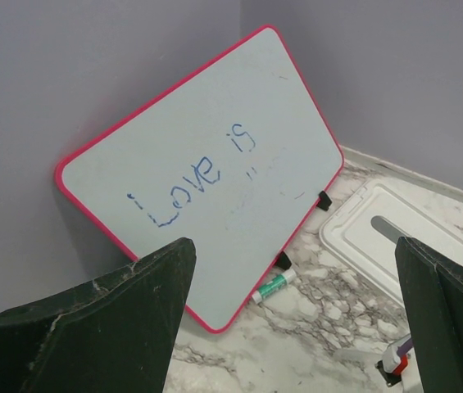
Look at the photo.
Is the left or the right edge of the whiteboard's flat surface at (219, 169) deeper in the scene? The right edge
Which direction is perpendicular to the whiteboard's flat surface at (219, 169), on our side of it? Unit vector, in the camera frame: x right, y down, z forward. [0.57, -0.03, -0.82]
